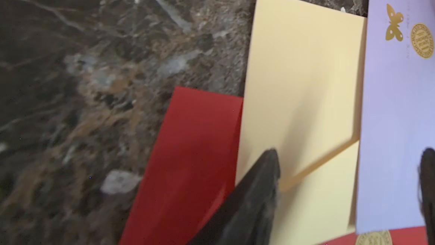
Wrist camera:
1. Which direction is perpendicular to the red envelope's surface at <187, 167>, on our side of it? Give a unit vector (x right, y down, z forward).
(0.10, 0.06, -0.99)
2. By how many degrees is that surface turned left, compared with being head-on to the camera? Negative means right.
-2
